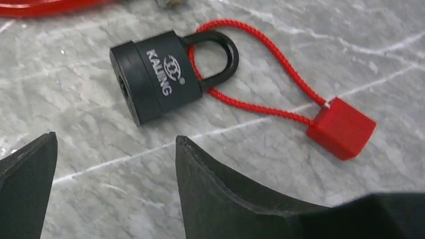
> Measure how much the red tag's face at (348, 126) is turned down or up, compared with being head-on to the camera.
up by 18 deg
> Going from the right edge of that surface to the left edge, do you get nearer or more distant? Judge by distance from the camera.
nearer
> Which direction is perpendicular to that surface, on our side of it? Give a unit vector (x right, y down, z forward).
[0.20, -0.28, -0.94]
